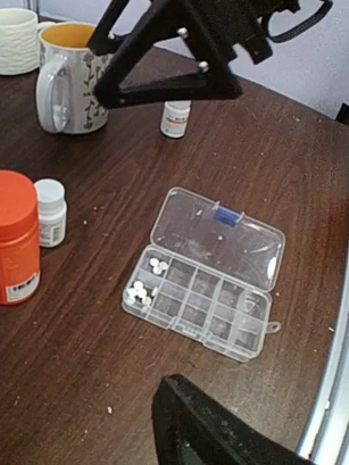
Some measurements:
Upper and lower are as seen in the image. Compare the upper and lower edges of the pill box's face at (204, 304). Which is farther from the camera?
upper
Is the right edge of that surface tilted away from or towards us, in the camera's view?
away
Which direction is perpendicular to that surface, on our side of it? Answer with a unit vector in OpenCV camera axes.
x=0.21, y=-0.70, z=-0.68
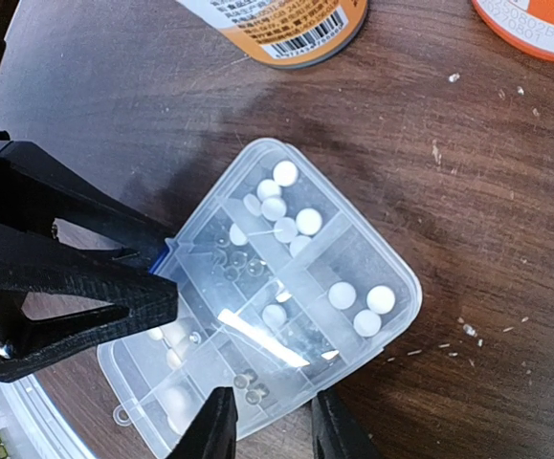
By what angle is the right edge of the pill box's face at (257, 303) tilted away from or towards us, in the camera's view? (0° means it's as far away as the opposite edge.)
towards by 29 degrees
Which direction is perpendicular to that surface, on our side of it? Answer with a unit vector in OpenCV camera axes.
x=-0.43, y=-0.10, z=-0.90
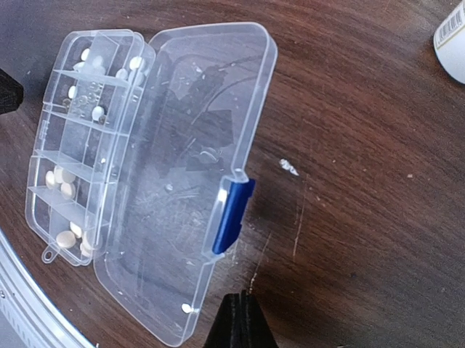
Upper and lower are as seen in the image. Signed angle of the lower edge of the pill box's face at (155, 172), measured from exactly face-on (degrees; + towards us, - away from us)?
-2
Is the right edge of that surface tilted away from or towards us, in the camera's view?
towards
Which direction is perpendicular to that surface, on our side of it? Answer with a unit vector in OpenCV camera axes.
x=-0.20, y=0.04, z=-0.98
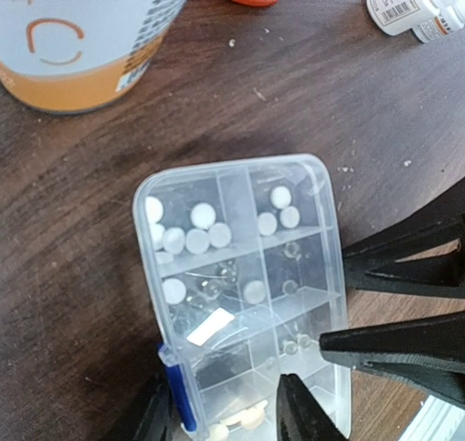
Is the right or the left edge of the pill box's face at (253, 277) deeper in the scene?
right
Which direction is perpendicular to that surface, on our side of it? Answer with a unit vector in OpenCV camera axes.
x=0.35, y=-0.03, z=-0.93
